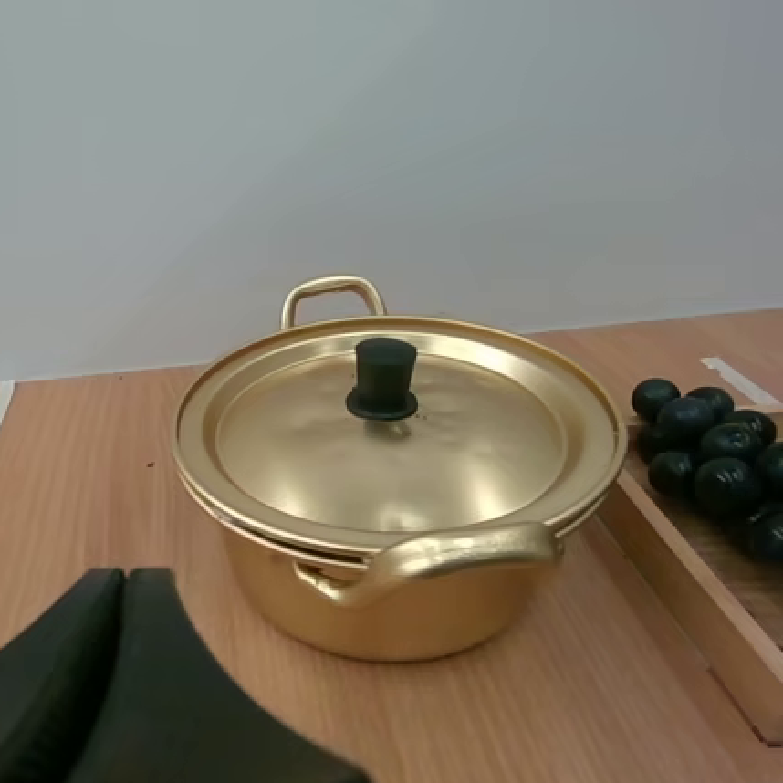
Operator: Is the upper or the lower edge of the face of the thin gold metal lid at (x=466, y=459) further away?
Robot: The upper edge.
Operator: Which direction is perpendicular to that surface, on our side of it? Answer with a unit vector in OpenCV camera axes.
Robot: x=0.05, y=-0.85, z=-0.52
